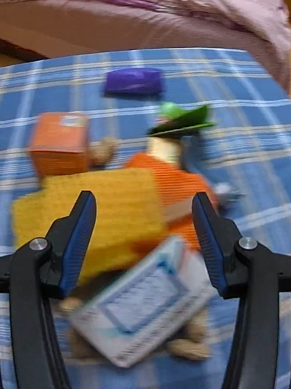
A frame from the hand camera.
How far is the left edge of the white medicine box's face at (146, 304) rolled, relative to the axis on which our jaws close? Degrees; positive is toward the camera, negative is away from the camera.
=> 11
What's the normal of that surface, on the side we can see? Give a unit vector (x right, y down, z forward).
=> x=0.19, y=-0.19, z=-0.96
